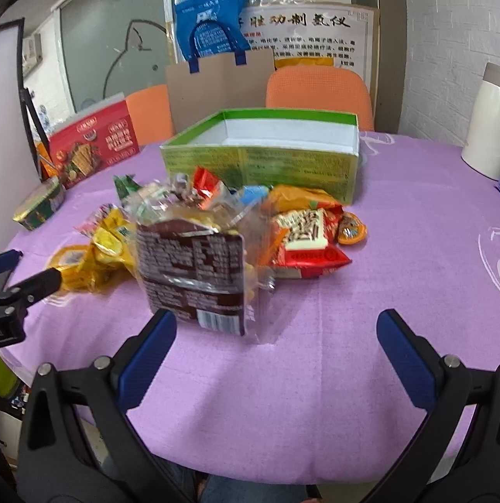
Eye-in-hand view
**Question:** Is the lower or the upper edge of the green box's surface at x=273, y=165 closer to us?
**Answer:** the upper edge

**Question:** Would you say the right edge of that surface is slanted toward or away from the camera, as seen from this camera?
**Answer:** toward the camera

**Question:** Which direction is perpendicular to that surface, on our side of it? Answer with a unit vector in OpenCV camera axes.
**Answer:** x=-0.36, y=0.71, z=-0.61

